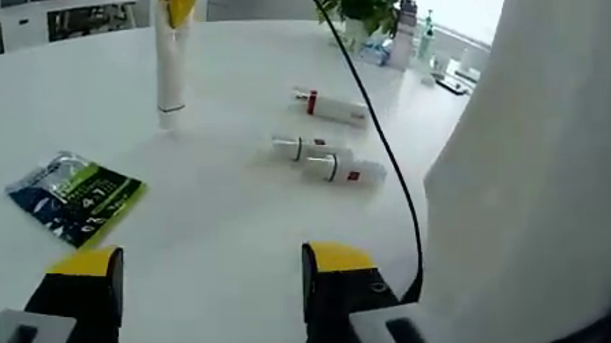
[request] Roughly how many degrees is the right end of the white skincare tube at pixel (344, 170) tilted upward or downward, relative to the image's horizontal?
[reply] 7° down.
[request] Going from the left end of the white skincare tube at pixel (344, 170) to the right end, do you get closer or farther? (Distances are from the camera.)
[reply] Farther.
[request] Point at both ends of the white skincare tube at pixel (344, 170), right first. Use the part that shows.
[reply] (386, 174) and (302, 165)
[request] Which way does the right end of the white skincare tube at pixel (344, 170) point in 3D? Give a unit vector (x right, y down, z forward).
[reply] (0.98, 0.14, 0.15)
